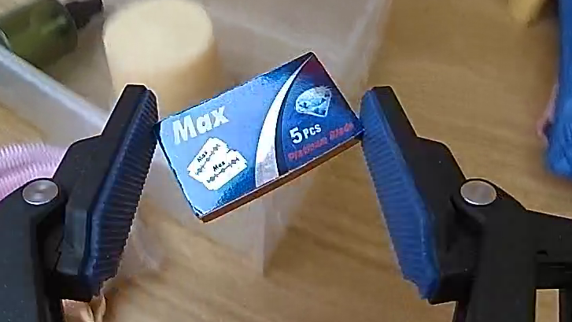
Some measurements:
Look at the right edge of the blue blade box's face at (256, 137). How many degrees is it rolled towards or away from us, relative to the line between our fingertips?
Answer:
away from us by 1 degree
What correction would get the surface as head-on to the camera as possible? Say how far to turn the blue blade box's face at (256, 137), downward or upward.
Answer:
turn it downward by 18 degrees
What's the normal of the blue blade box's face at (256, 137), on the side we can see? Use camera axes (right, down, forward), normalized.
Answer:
x=0.08, y=-0.26, z=-0.96
